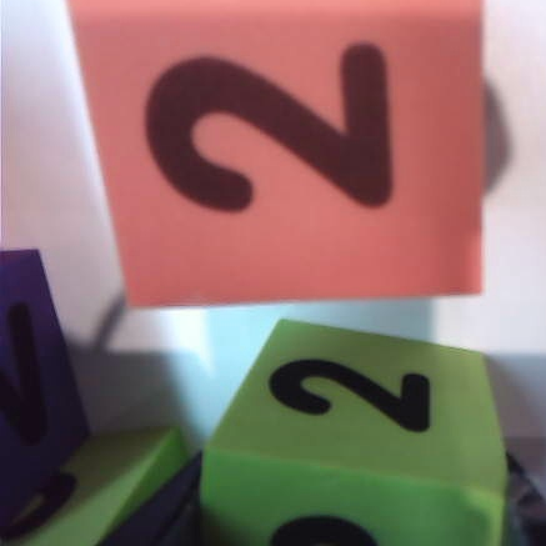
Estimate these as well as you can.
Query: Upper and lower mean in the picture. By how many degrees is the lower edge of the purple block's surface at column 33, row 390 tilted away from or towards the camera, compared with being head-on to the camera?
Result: Towards the camera by 3°.
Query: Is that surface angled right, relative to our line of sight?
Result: Yes.
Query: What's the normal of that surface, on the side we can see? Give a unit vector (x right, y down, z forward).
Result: [0.96, -0.10, -0.27]
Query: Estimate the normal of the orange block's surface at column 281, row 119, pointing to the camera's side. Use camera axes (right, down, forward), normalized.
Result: [-0.23, 0.33, -0.92]
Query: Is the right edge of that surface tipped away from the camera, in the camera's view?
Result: No.
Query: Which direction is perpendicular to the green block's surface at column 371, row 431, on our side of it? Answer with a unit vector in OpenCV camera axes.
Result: [0.09, -0.94, -0.33]
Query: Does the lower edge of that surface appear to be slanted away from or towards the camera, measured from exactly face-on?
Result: Towards the camera.
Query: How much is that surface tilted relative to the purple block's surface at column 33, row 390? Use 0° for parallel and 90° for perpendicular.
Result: 75°.
